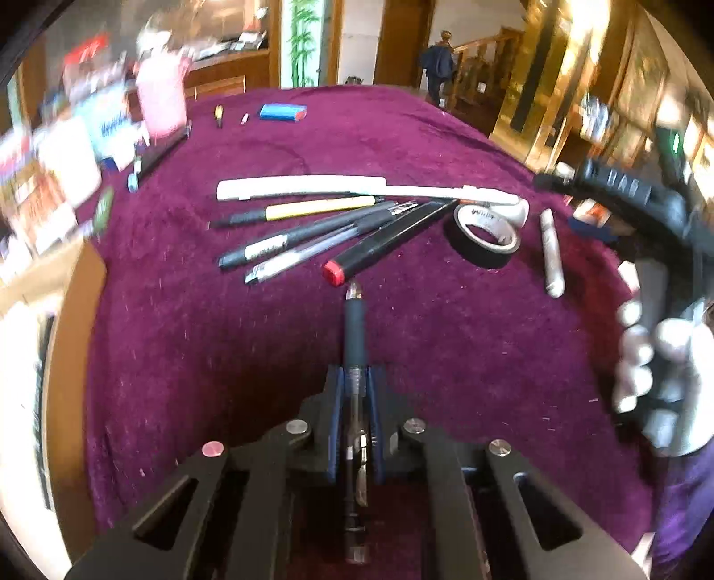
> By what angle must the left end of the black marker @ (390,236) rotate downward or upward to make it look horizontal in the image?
Turn it up by 33 degrees
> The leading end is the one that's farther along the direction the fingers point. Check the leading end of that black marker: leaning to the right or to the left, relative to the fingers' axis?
Right
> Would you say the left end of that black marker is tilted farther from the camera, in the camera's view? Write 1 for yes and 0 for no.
0
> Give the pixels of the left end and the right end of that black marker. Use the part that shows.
(326,279) and (455,195)
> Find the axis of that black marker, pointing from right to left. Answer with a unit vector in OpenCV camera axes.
[-0.70, 0.53, -0.48]
